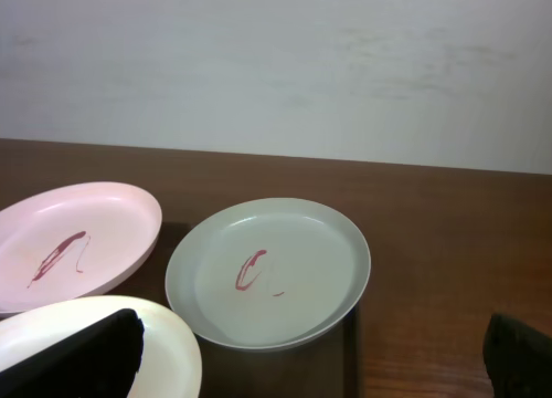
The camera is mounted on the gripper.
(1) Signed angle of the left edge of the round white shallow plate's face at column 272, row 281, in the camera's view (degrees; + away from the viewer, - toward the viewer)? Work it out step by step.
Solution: Normal (right, down, forward): [-0.06, -0.81, -0.59]
Result: 6
